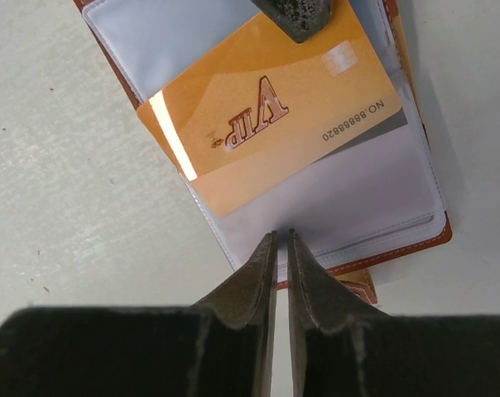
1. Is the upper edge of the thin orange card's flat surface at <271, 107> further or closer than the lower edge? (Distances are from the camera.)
Closer
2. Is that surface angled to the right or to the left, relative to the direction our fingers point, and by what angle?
2 degrees left
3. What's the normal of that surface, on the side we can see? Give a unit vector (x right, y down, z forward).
[-0.11, 0.47, -0.88]
